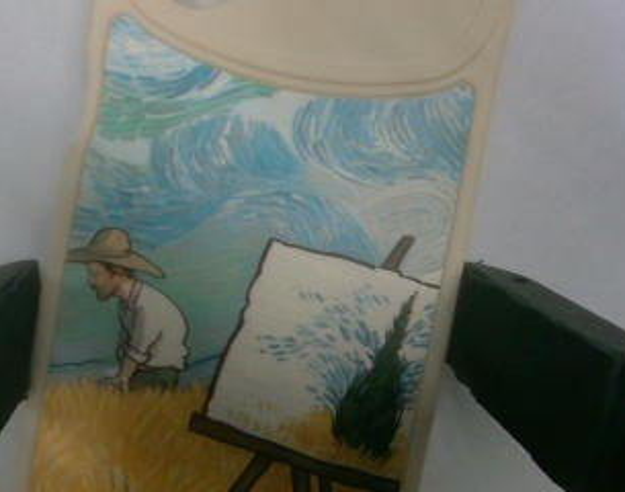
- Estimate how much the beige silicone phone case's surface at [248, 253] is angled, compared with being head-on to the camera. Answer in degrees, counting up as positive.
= 0
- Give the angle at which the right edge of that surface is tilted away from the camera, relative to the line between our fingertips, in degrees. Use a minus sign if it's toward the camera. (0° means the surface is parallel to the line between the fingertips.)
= 1
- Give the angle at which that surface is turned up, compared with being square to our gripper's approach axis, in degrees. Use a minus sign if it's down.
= 19
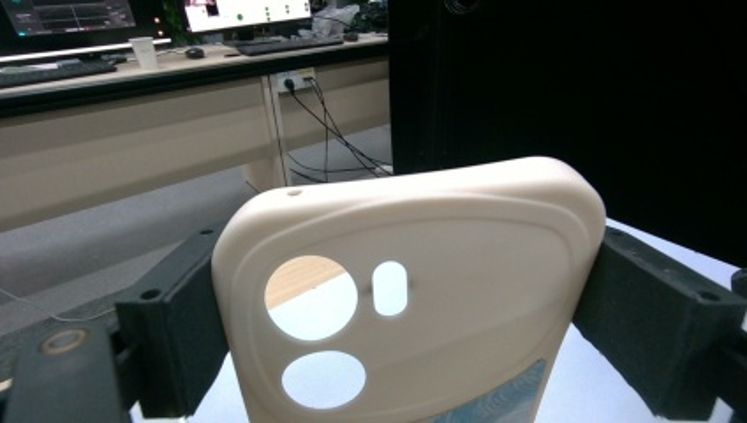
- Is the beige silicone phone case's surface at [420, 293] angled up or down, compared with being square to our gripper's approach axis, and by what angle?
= 4 degrees down
